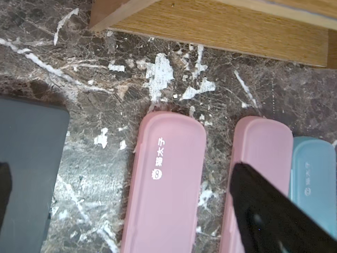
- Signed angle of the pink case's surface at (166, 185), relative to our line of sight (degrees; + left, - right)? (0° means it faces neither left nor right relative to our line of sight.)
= -29
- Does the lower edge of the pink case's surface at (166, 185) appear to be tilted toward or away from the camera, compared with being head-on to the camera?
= away
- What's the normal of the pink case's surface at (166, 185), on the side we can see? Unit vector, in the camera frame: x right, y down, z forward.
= (0.46, 0.25, -0.85)
